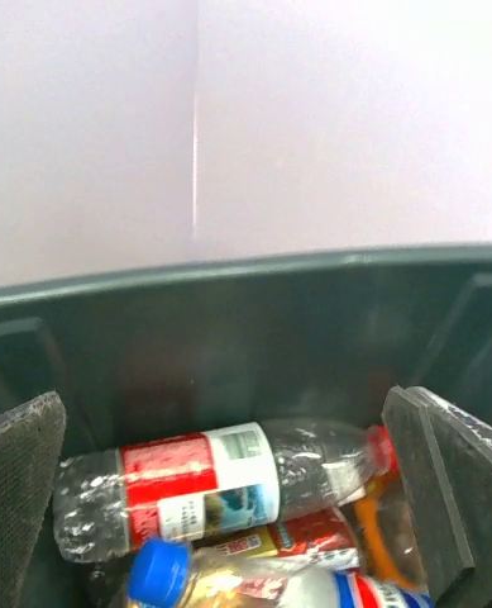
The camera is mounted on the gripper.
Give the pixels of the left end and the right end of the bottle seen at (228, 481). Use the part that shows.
(52, 514) and (392, 448)
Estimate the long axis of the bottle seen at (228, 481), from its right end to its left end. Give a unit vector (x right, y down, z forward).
(-0.96, 0.09, -0.26)
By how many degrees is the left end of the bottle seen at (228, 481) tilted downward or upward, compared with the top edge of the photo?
Down by 11°
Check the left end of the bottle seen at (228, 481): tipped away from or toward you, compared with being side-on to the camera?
Toward
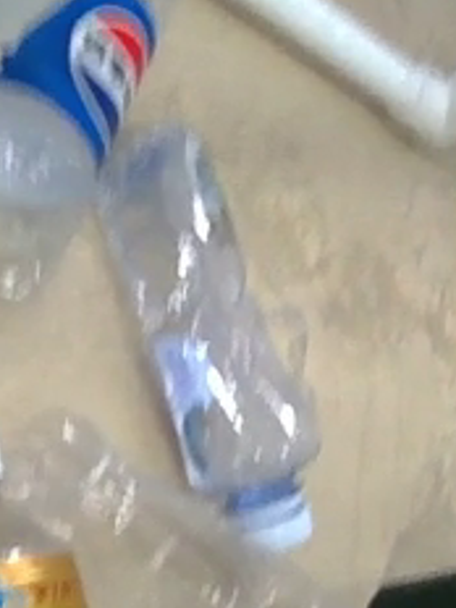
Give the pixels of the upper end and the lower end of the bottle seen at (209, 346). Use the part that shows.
(134, 139) and (283, 550)
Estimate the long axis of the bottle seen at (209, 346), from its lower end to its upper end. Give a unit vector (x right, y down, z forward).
(-0.35, -0.93, 0.10)
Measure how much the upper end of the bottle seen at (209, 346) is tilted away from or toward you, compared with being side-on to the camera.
Away by 4°
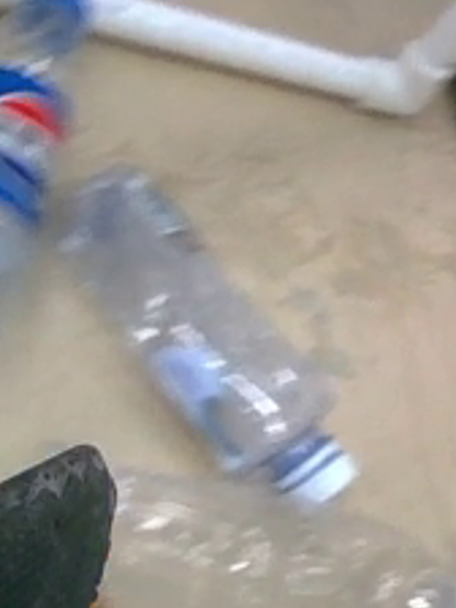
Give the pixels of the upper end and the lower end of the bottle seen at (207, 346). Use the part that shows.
(81, 185) and (329, 501)
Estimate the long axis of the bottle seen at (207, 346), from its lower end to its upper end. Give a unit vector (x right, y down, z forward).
(-0.59, -0.77, 0.23)
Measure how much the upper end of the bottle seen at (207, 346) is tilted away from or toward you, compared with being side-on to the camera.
Away by 13°
